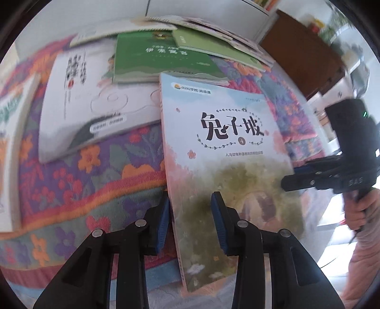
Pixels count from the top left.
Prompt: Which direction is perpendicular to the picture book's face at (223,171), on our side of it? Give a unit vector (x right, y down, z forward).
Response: [0.30, -0.36, -0.88]

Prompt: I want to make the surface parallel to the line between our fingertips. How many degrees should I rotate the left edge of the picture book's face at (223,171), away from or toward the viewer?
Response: turn it 16 degrees away from the viewer

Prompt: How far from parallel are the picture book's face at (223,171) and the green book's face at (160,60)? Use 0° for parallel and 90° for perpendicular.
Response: 1 degree

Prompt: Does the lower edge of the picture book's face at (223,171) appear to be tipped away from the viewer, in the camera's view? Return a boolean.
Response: false

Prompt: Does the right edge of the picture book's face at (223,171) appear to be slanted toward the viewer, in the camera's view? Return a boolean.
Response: false

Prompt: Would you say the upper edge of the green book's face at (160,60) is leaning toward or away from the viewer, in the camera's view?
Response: away from the viewer

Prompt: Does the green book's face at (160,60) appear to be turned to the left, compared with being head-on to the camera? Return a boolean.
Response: false

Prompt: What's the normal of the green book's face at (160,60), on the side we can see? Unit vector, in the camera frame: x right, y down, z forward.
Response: [0.32, -0.36, -0.88]

